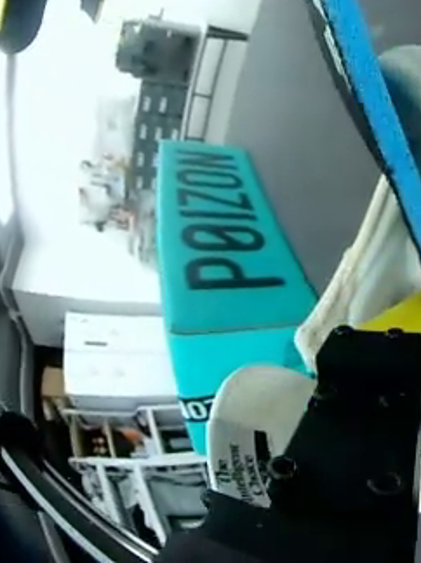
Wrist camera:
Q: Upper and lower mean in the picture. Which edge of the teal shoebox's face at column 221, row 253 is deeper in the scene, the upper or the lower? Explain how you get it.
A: Normal (right, down, forward): x=0.05, y=-0.73, z=-0.69
Result: upper
